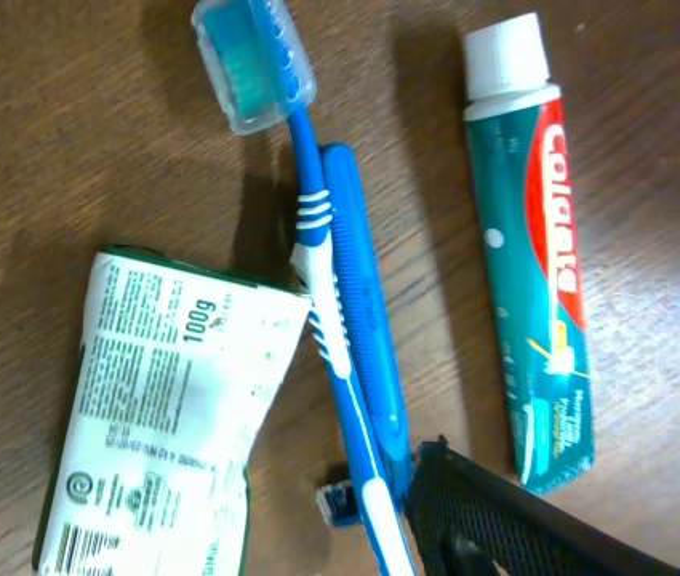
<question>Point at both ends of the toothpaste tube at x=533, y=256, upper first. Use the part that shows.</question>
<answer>x=503, y=22 and x=561, y=494</answer>
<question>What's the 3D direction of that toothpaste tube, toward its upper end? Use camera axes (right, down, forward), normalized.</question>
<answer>[-0.19, -0.93, -0.31]</answer>
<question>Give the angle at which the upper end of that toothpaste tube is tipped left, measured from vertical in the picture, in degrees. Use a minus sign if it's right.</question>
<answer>7</answer>
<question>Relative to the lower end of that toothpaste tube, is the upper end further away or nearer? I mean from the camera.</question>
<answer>nearer</answer>
